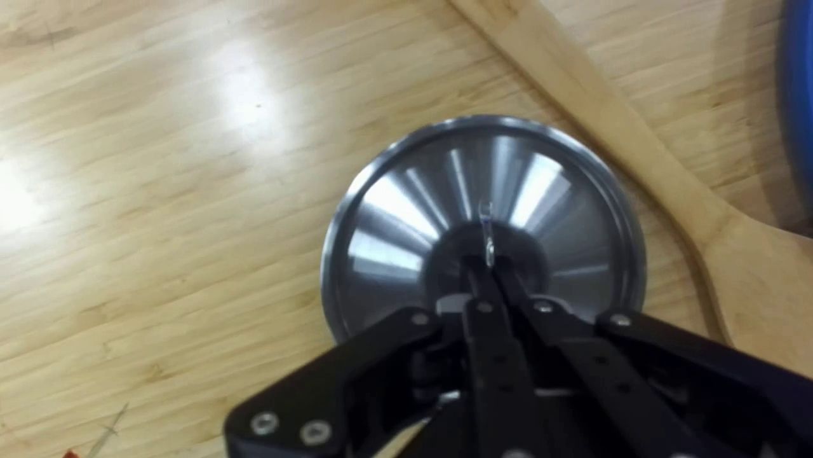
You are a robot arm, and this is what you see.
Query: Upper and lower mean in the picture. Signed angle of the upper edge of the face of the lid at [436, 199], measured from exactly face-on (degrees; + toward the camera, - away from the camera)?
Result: 4
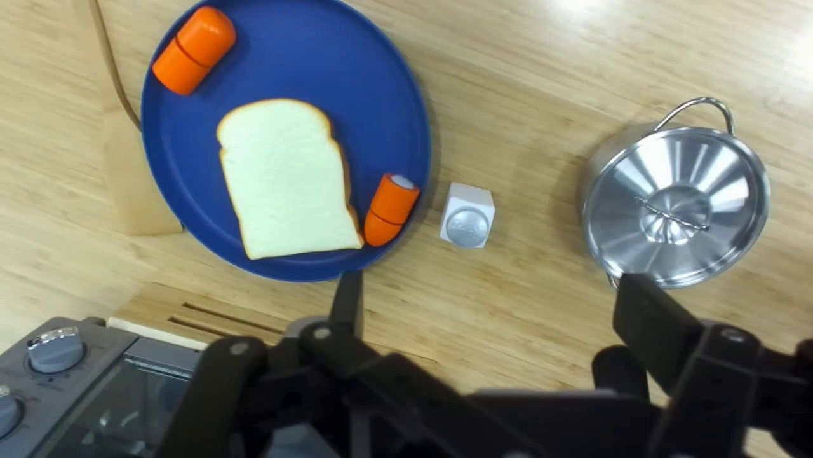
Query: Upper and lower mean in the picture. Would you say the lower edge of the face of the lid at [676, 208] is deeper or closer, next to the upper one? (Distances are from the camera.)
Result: deeper
